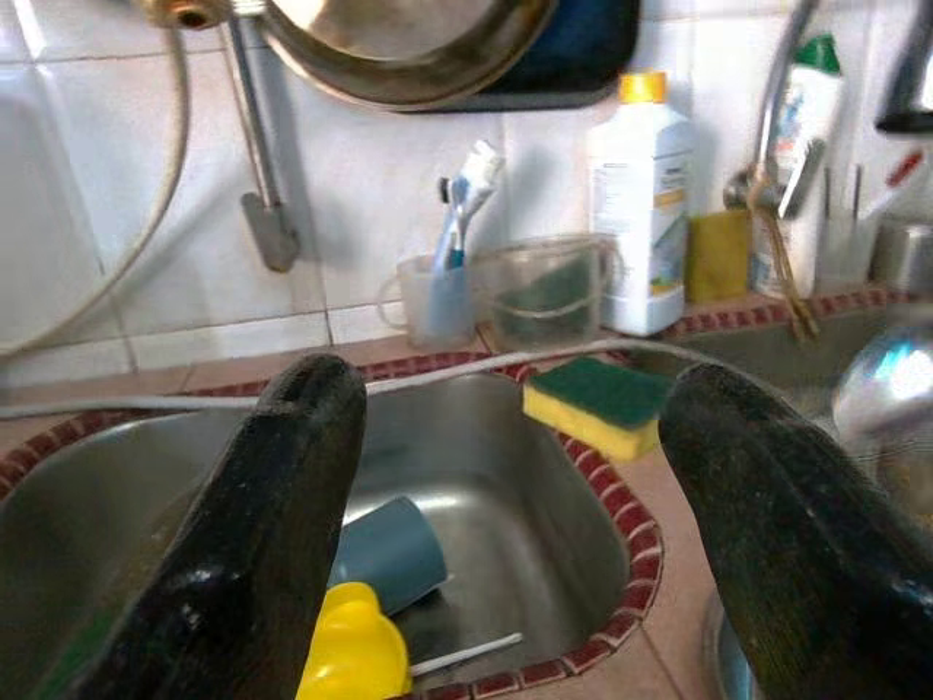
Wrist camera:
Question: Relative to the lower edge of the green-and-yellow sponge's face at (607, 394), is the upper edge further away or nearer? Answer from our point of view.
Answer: Further away

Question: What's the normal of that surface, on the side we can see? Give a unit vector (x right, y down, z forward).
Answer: [-0.10, -0.90, -0.42]

